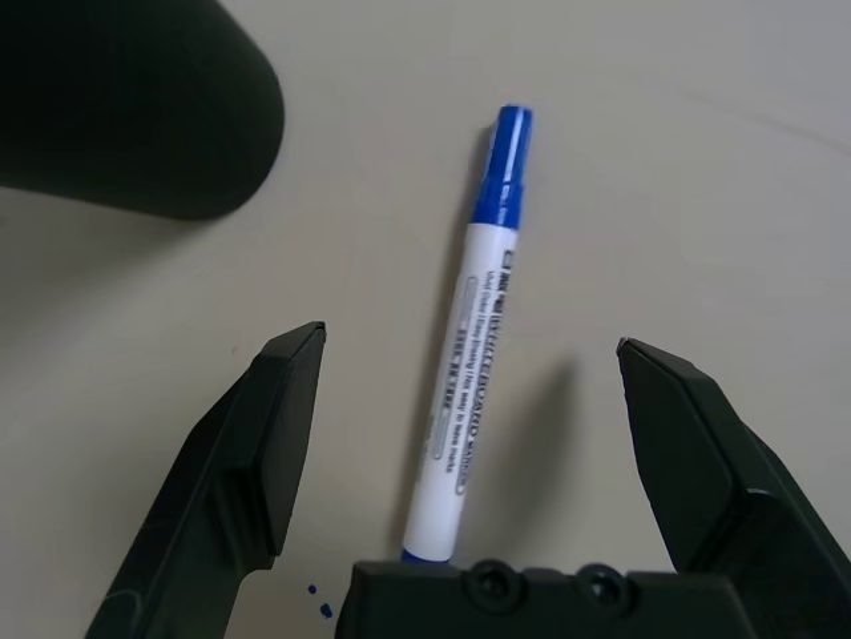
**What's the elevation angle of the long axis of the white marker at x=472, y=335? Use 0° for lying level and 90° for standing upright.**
0 deg

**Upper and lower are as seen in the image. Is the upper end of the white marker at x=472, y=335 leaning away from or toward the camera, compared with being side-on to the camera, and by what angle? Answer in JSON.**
{"direction": "toward", "degrees": 6}

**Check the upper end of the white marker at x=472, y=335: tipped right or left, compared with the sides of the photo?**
Right

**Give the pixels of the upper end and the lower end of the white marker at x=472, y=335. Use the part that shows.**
x=517, y=106 and x=426, y=565

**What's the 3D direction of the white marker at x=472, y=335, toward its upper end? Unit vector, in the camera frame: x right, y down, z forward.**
[0.18, -0.98, -0.08]

